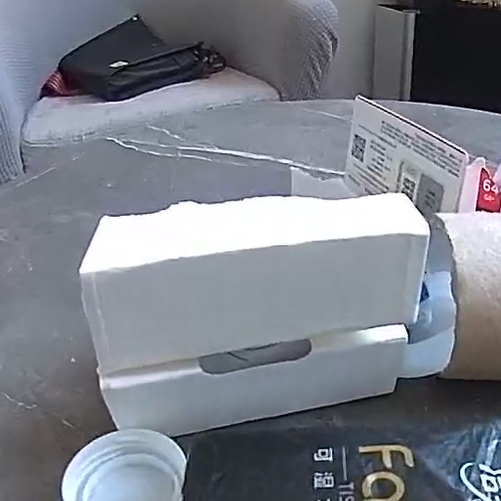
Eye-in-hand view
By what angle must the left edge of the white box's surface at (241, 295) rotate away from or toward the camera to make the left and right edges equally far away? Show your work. Normal (right, down, forward): (0.08, 0.44, -0.90)
Result: Turn it 5° away from the camera
